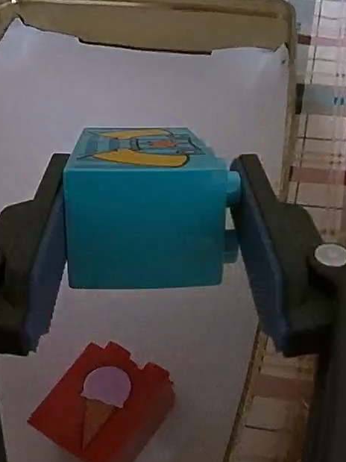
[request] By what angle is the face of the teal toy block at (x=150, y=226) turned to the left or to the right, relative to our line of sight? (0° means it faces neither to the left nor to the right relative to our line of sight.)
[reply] right by 1 deg
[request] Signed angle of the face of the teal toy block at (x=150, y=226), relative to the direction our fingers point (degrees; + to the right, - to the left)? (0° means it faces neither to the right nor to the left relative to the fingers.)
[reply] 1
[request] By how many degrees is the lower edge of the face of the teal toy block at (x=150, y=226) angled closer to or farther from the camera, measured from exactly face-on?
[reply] farther by 21 deg
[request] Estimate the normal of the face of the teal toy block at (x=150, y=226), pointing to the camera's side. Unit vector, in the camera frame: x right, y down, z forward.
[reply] [0.07, 0.37, -0.93]
